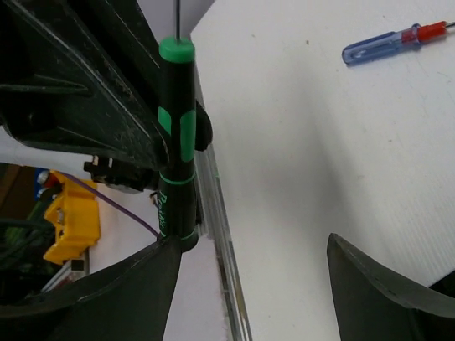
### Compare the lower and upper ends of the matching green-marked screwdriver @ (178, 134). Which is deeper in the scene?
lower

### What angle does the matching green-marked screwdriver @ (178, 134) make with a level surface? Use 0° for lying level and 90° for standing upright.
28 degrees

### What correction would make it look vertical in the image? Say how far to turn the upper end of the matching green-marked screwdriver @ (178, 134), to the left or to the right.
0 degrees

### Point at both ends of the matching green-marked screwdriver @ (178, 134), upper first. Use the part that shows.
(179, 0) and (178, 251)

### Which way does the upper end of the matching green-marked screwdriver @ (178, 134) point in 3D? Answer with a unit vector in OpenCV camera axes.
x=0.11, y=-0.78, z=-0.61

